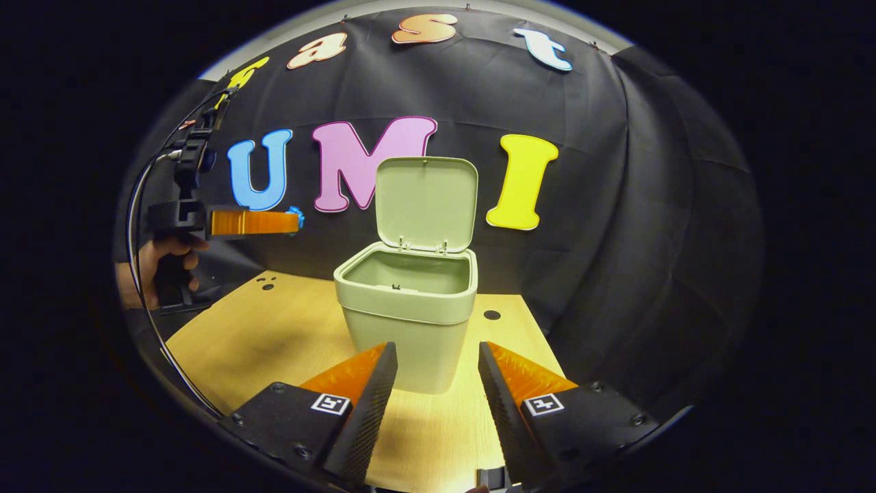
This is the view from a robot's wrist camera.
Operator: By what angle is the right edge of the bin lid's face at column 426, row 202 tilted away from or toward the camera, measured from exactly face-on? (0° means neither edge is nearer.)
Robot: Toward the camera by 13 degrees.
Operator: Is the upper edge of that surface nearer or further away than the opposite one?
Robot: Nearer.
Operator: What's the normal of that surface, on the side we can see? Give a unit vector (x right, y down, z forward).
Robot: (-0.18, 0.37, -0.91)
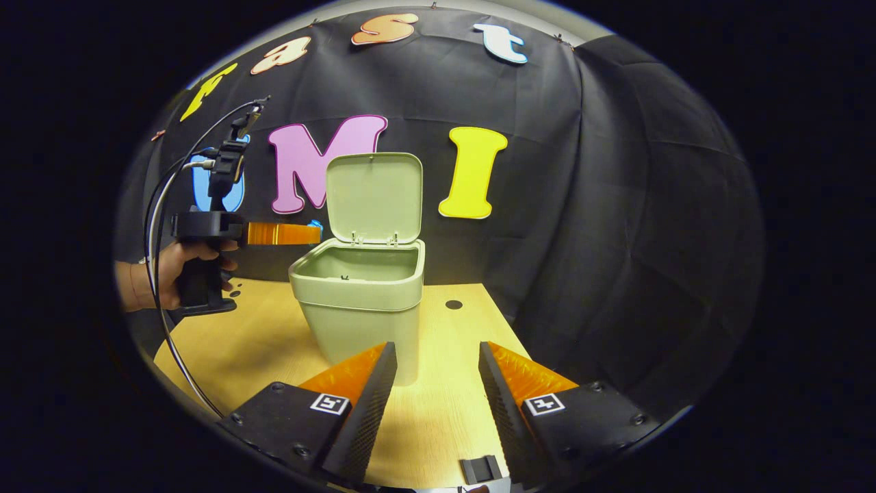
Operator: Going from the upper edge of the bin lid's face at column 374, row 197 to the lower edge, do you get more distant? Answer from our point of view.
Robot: Yes.
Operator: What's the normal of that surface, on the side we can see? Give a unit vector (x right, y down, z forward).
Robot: (0.01, 0.40, -0.92)
